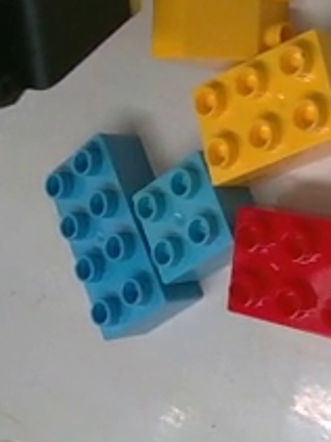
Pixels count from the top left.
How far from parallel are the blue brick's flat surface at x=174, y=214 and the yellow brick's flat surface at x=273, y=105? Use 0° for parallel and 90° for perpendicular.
1°
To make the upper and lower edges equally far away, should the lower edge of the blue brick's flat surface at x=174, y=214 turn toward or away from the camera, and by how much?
turn it toward the camera by 1°
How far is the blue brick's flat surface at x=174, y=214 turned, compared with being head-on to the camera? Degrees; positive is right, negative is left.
-41
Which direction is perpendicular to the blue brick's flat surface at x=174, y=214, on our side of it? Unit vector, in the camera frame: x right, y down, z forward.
x=-0.67, y=0.01, z=-0.74
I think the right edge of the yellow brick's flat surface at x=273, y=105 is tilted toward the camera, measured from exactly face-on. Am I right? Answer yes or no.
yes
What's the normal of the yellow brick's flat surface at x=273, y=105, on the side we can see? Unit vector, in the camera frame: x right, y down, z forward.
x=-0.66, y=0.02, z=-0.75
